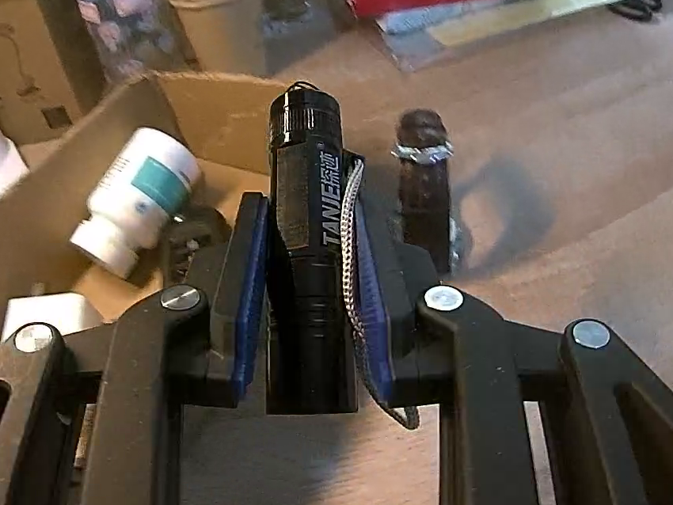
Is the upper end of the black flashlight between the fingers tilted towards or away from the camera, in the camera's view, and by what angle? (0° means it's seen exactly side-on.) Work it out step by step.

Ends: upper column 298, row 81; lower column 314, row 414
Axis, lower to upper (right, down, forward): x=-0.07, y=-0.94, z=0.33
Result: 22 degrees away

